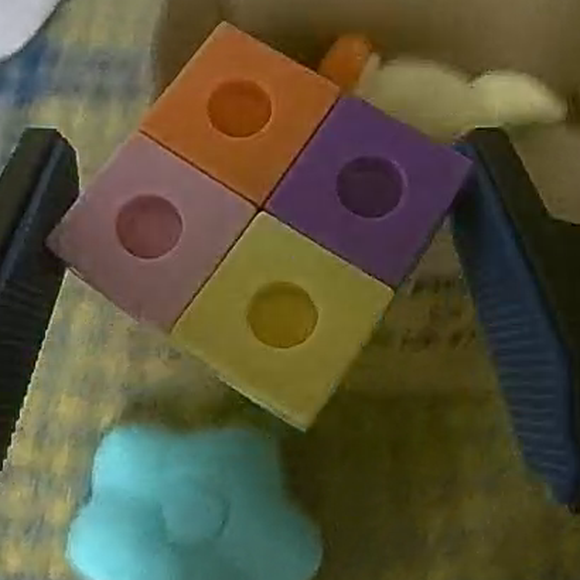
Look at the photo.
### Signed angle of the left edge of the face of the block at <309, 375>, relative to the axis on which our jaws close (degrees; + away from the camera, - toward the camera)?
2

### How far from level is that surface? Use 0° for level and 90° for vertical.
21°

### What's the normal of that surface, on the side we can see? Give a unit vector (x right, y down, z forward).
(0.01, -0.17, -0.99)

